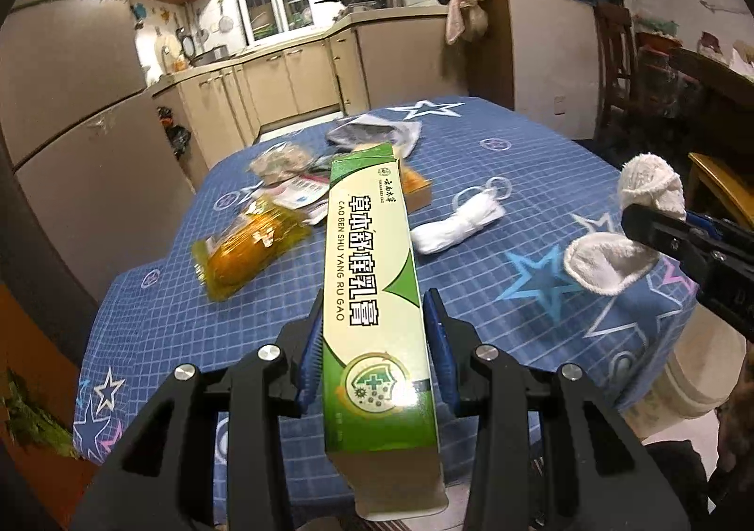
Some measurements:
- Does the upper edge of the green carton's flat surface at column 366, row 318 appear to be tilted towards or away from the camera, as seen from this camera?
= Away
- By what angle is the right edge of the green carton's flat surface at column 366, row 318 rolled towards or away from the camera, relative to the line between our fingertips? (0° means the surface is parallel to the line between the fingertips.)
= 3 degrees towards
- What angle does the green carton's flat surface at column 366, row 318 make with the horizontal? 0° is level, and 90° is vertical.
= 12 degrees
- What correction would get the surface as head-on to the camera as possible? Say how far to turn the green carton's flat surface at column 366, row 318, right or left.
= Turn it 5 degrees right
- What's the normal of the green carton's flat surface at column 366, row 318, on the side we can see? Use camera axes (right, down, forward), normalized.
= [-0.05, -0.55, -0.83]
